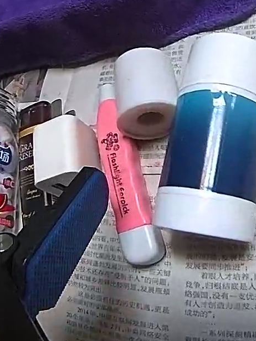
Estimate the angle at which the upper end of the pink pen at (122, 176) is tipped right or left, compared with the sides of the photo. 15° left.
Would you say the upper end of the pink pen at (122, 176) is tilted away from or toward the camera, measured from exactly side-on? Away.
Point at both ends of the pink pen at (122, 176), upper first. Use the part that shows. (101, 84) and (150, 264)
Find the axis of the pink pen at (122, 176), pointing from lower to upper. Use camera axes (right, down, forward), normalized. x=-0.23, y=-0.88, z=0.42
